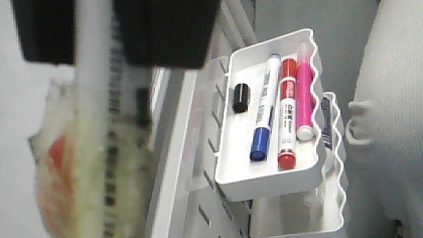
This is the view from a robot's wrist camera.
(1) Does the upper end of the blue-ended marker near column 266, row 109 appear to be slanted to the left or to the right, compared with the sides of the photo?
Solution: right
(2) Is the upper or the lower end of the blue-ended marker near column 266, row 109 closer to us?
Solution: lower
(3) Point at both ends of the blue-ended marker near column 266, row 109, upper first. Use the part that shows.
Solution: column 275, row 53 and column 257, row 161
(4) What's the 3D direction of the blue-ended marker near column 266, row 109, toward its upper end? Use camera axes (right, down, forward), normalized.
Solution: [0.15, -0.68, 0.72]
